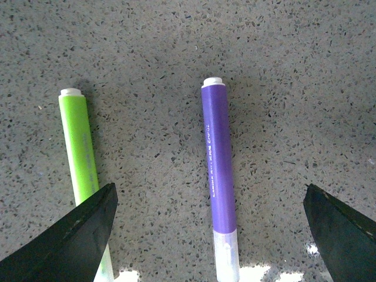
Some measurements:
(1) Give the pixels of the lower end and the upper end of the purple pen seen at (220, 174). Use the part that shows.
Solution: (227, 281) and (213, 77)
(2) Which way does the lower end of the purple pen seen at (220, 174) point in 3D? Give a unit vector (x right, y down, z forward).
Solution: (0.07, 1.00, -0.01)
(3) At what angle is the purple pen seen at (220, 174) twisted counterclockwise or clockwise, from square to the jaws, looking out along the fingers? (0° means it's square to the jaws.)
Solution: 6 degrees counterclockwise
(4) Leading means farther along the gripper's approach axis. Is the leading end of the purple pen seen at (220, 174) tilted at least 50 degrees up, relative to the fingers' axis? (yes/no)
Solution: Yes
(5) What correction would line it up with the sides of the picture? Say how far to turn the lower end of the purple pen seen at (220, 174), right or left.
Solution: Turn it 4 degrees left
